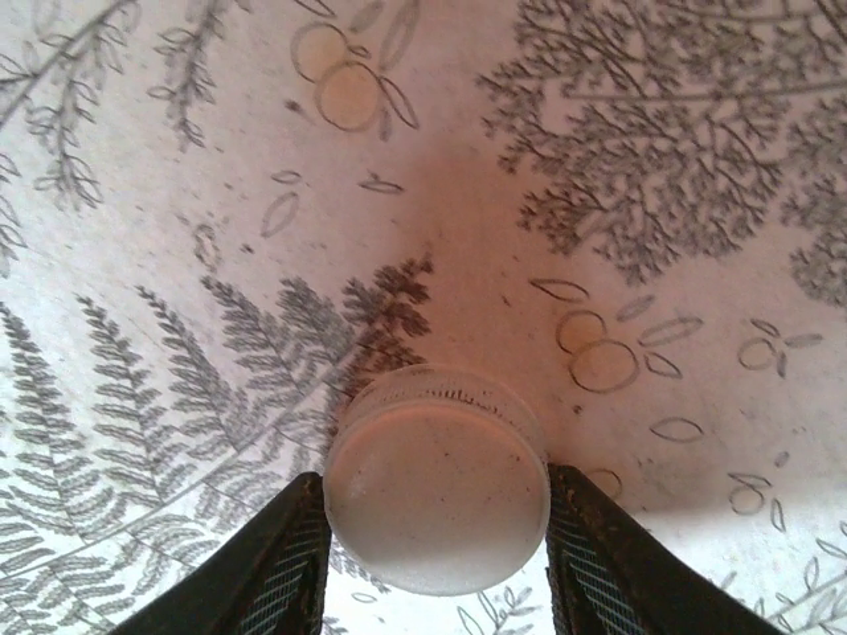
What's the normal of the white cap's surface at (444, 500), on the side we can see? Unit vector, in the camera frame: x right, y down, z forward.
[-0.08, 0.19, -0.98]
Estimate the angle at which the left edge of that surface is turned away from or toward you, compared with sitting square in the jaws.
4° away
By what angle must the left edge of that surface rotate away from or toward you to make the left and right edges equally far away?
Turn it 3° toward me
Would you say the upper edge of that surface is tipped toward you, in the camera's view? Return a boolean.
True
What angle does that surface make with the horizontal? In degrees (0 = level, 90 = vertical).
7°
